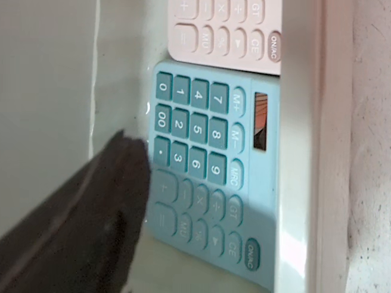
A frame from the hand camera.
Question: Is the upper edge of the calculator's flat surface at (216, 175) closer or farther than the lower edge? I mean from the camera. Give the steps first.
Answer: Normal (right, down, forward): x=-0.65, y=0.32, z=-0.69
Result: closer

